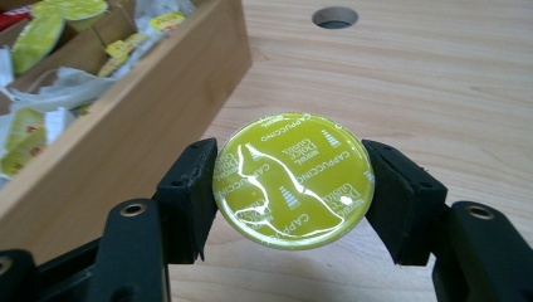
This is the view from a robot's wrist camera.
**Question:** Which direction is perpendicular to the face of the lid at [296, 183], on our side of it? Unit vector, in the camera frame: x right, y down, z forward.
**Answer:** (-0.12, -0.58, -0.80)

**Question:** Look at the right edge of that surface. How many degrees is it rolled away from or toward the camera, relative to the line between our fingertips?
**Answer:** Toward by 7°.

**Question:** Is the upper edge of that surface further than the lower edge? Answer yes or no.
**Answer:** Yes.

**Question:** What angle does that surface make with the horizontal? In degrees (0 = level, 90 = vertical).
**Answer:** 1°.

